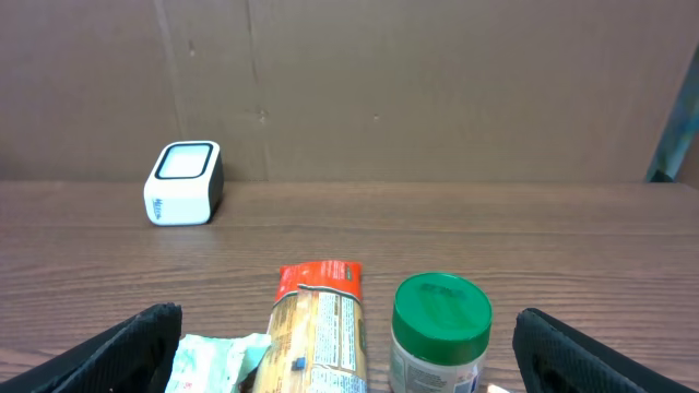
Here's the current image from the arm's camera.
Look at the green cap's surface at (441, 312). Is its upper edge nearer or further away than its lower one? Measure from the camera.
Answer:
further away
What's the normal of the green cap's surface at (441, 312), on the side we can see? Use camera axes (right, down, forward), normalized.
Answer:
(-0.03, -0.90, -0.44)
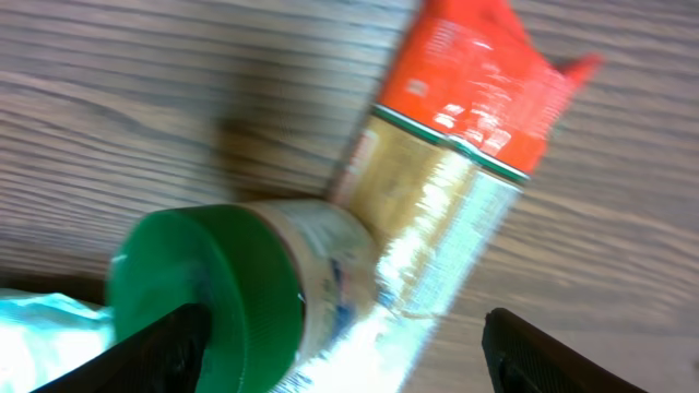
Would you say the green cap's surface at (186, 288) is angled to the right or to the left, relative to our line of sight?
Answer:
left
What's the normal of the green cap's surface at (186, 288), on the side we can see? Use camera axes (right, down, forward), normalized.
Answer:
(-0.35, -0.04, -0.94)
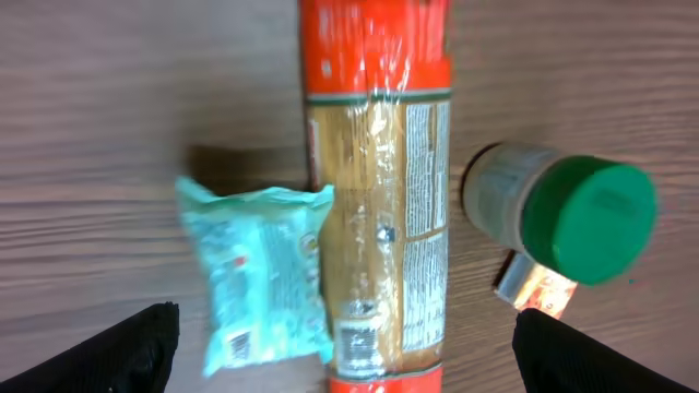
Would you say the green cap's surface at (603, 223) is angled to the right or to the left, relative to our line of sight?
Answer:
right
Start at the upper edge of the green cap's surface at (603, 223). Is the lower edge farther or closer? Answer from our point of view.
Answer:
farther
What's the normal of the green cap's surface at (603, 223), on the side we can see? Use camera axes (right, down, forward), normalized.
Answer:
(0.26, 0.27, -0.93)
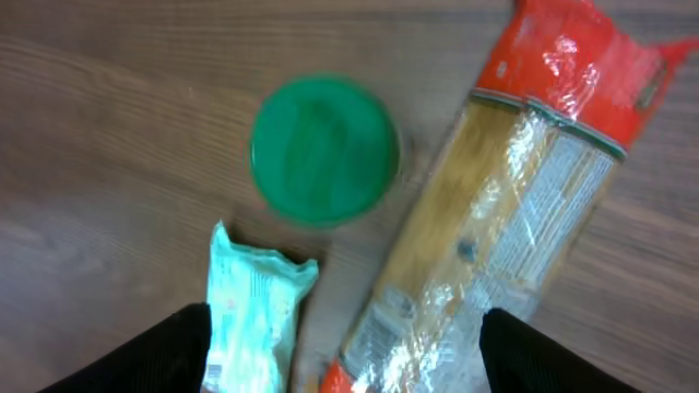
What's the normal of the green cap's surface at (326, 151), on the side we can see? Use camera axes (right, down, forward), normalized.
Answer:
(-0.25, 0.09, -0.97)
